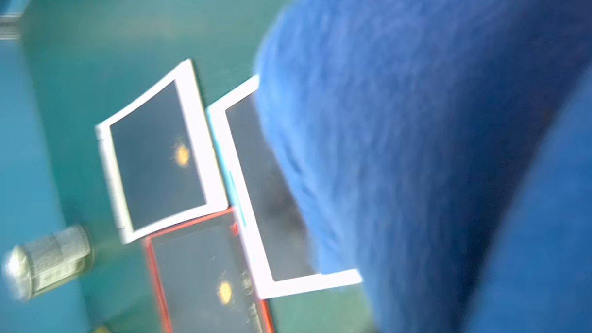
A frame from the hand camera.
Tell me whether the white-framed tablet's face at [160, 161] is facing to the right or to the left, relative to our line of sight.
Left.
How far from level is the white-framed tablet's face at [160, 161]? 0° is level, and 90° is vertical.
0 deg.
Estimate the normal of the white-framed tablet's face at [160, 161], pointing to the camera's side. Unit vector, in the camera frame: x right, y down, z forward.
[-0.77, 0.27, -0.57]
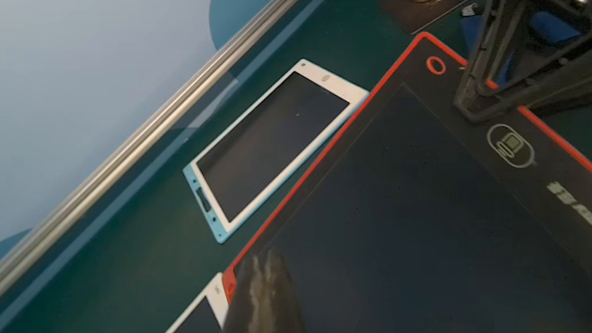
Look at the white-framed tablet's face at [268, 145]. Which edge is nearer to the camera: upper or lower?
Lower.
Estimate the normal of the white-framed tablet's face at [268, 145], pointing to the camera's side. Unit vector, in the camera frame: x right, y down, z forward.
[-0.46, -0.56, -0.68]
